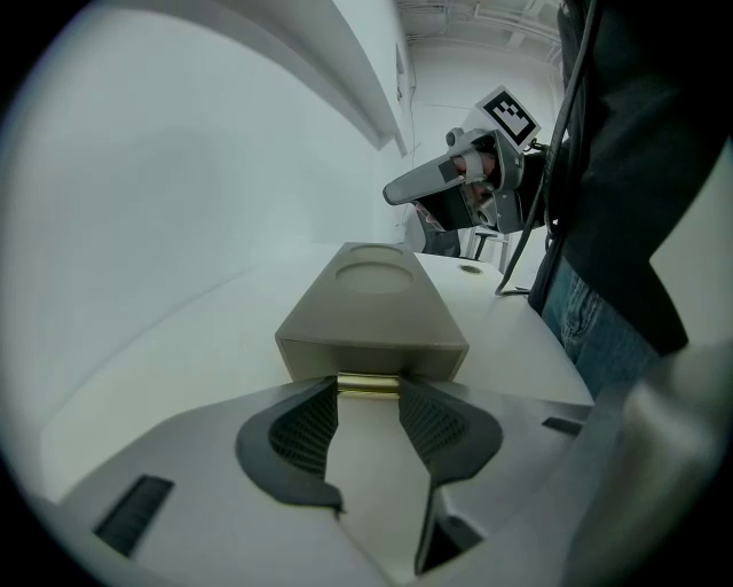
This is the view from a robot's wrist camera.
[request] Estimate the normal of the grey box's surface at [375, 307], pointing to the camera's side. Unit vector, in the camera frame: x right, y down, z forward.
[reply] x=0.00, y=-0.85, z=-0.52
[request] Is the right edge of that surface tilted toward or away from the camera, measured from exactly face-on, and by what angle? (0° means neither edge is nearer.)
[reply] away by 2 degrees
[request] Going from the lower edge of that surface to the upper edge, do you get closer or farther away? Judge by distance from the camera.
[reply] farther away
